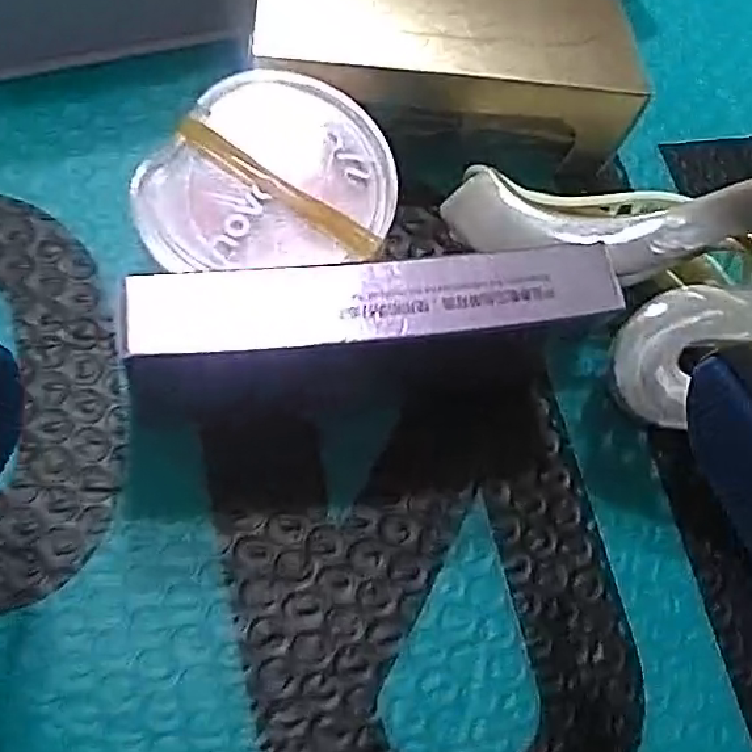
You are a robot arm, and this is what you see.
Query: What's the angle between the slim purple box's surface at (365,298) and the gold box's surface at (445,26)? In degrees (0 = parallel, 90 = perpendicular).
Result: 1 degree
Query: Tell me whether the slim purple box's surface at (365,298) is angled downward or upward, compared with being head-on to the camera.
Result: up
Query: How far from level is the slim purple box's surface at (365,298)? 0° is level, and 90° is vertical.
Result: 4 degrees
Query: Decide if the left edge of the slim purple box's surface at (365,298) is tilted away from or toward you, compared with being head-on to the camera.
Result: toward
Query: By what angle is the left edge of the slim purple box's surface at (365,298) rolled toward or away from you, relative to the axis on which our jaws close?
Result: 9 degrees toward
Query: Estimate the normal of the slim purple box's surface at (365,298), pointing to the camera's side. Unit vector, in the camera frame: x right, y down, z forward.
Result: [0.21, -0.29, -0.93]
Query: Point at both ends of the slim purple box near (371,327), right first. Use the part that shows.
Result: (621,285) and (120,354)
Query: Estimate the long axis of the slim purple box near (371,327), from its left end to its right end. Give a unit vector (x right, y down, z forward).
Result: [0.96, -0.15, 0.23]
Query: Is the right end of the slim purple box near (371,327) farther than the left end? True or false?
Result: true
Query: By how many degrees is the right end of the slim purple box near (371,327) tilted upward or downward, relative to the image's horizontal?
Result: 8 degrees up
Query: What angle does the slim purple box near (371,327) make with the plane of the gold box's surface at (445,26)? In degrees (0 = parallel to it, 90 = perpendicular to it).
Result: 2 degrees
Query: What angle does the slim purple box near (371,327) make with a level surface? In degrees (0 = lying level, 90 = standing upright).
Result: 2 degrees
